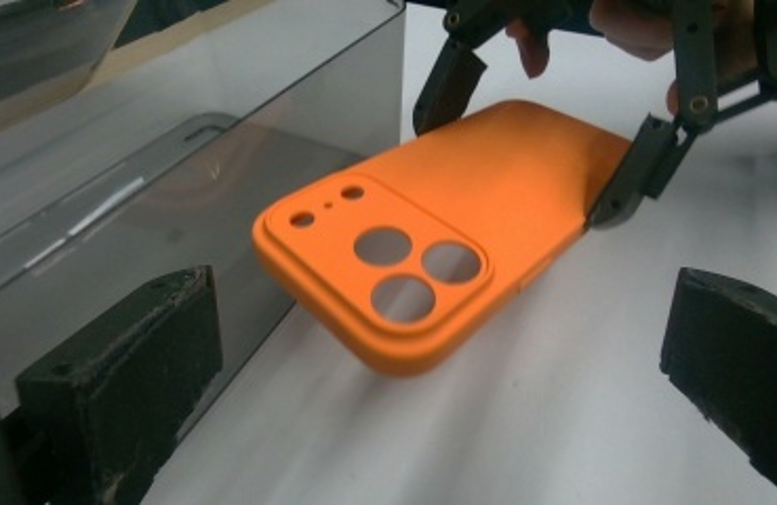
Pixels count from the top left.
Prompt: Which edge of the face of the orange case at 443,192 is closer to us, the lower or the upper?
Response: Lower.

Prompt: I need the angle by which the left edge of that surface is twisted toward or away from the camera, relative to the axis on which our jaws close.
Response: 5° toward.

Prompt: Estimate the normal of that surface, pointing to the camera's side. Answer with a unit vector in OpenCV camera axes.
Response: (0.07, -0.72, -0.69)

